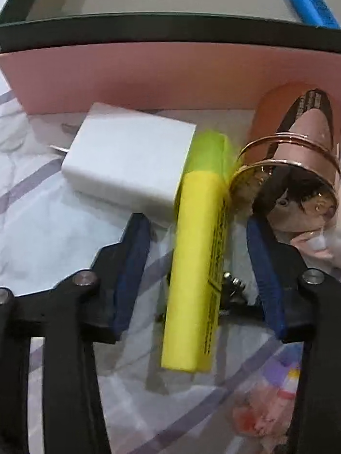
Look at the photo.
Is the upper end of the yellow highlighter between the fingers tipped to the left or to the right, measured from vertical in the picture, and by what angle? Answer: Right by 6 degrees
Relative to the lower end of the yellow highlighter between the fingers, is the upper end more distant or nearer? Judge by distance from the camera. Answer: More distant
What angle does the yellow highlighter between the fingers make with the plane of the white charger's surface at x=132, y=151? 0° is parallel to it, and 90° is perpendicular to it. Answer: 3 degrees
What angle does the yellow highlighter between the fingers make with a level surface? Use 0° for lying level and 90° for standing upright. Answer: 3 degrees
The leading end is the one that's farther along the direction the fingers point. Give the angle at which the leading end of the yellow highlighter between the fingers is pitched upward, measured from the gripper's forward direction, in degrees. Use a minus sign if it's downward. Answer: 43
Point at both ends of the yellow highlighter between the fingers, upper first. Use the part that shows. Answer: x=211, y=130 and x=184, y=371
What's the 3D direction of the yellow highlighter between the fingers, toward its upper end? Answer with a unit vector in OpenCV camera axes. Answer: x=0.14, y=-0.95, z=0.27
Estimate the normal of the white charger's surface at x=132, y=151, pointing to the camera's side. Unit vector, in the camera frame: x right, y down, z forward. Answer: x=0.02, y=-0.23, z=-0.97
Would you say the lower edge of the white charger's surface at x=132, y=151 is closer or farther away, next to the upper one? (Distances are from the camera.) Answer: Closer
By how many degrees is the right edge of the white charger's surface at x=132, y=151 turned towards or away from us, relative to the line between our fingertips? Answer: Away by 5 degrees
